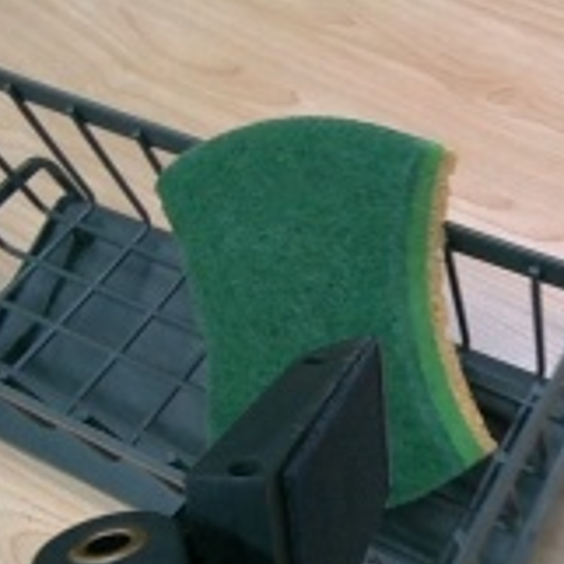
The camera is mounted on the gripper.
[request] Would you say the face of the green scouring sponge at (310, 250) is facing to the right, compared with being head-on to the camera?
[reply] no
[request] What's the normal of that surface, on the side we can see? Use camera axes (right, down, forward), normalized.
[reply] x=-0.55, y=0.03, z=-0.84
